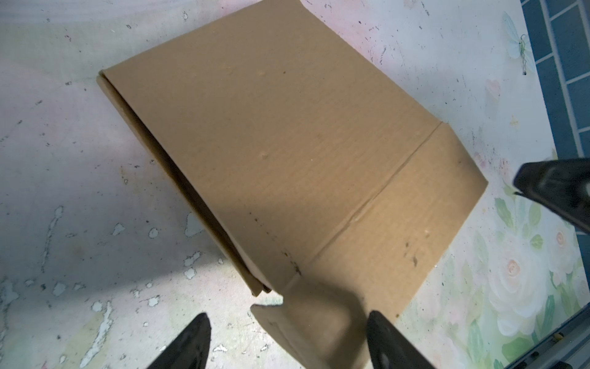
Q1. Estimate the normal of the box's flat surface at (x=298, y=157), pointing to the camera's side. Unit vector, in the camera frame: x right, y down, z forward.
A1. x=0.15, y=-0.42, z=-0.90

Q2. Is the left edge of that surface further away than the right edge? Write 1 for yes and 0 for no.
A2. 0

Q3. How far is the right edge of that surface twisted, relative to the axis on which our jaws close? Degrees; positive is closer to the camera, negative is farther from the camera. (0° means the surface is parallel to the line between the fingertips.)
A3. -6

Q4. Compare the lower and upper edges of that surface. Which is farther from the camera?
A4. the upper edge

